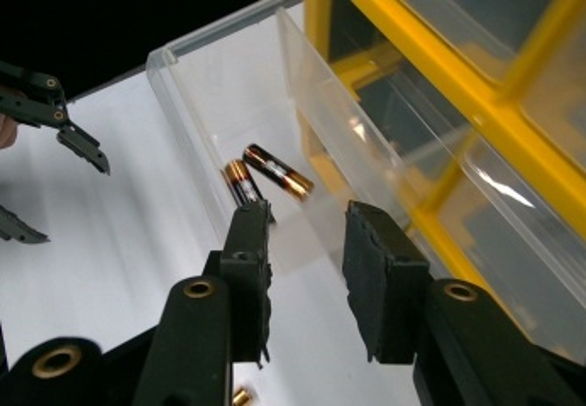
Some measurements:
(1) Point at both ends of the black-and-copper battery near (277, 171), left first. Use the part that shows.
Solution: (245, 148) and (309, 193)
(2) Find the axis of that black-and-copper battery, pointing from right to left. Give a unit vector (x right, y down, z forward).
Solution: [-0.79, -0.57, 0.25]
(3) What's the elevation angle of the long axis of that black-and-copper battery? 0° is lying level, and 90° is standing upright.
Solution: 3°.
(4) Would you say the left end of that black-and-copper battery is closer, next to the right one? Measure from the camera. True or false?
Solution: False.
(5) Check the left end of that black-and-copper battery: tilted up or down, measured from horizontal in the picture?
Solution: Up.
